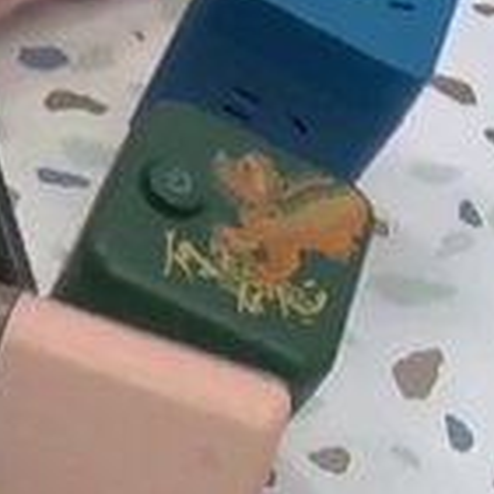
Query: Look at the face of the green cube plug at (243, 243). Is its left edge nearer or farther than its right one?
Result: Nearer
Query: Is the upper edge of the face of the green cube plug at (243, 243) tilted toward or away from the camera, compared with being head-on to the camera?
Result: Away
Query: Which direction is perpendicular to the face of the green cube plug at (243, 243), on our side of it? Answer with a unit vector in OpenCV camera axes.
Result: (0.38, -0.61, -0.70)
